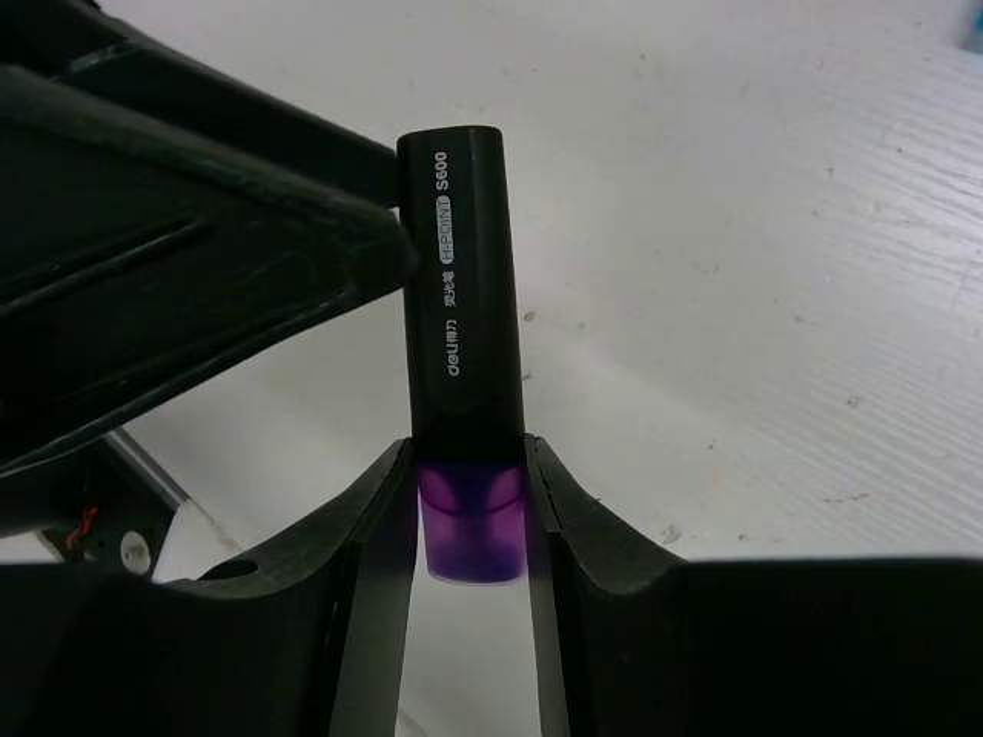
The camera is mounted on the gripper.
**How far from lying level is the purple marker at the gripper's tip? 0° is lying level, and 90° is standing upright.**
5°

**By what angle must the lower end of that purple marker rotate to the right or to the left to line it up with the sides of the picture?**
Turn it left by 3°

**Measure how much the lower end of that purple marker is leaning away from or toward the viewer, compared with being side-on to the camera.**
Away by 5°

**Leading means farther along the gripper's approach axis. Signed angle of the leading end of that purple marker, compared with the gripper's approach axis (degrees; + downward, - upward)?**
-46

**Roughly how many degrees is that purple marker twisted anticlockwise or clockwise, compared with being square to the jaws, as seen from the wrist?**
Anticlockwise by 3°

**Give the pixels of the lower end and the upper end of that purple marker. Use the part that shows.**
(476, 584) and (450, 128)

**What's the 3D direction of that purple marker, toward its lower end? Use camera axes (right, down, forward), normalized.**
x=0.05, y=0.99, z=0.09

